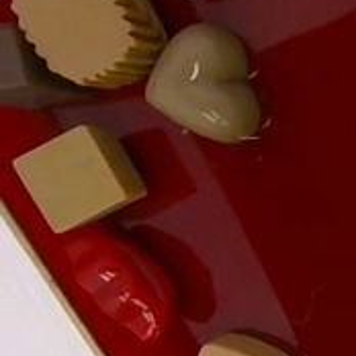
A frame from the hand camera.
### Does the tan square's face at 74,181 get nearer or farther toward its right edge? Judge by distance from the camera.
Nearer.

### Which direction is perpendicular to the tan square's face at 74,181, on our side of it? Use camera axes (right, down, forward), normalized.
(-0.49, 0.07, -0.87)

